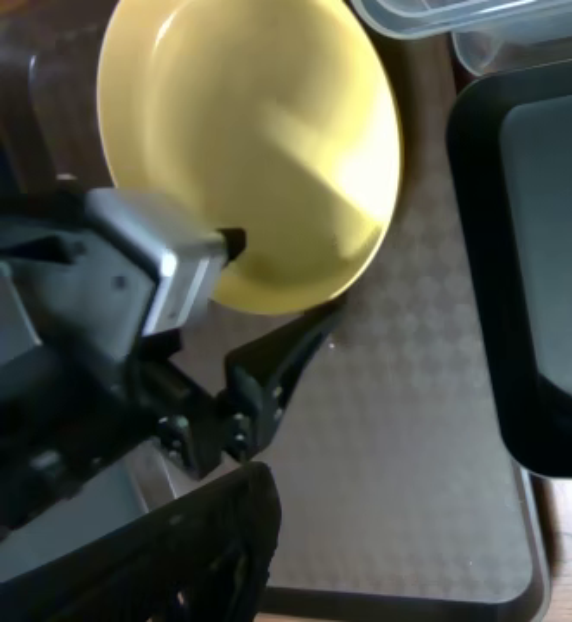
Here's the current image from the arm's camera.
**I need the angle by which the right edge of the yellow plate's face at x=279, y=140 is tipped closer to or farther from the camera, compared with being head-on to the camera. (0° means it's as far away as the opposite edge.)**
40° closer to the camera

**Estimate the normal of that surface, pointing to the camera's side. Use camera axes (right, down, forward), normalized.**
[-0.63, 0.28, -0.72]

